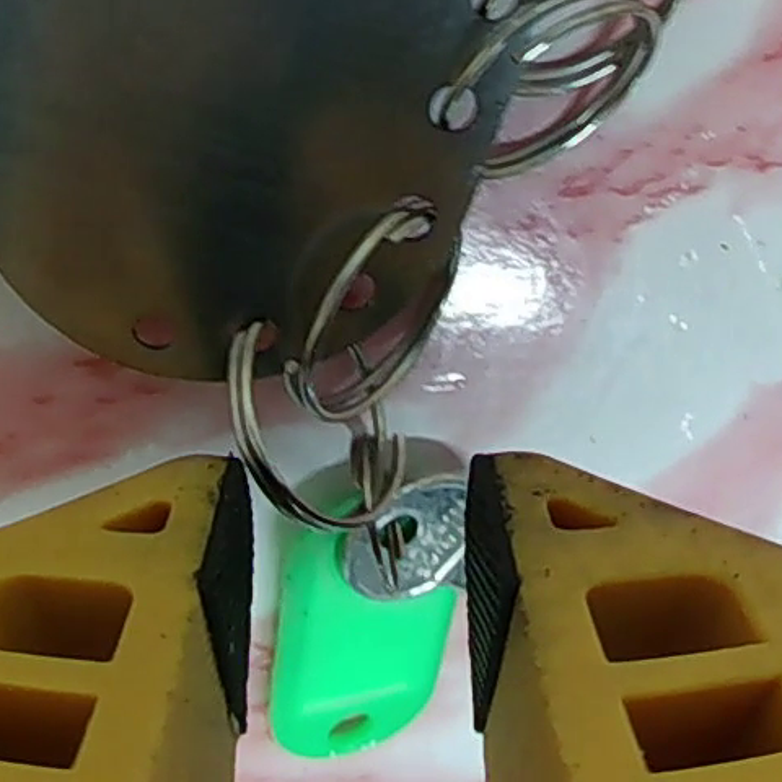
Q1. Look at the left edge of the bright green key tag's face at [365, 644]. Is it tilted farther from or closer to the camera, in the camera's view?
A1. Closer.

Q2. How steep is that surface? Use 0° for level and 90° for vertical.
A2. 4 degrees.

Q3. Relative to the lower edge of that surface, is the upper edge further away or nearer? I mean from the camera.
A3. Nearer.

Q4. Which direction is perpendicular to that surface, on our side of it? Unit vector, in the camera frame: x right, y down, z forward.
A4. (0.38, 0.54, -0.75)

